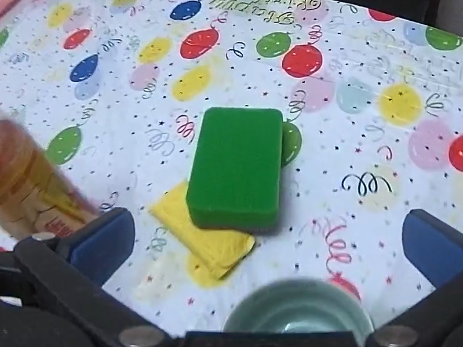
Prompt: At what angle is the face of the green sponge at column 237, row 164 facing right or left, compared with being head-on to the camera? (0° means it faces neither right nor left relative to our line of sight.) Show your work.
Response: Normal (right, down, forward): [-0.15, -0.62, -0.77]
Result: Left by 11 deg

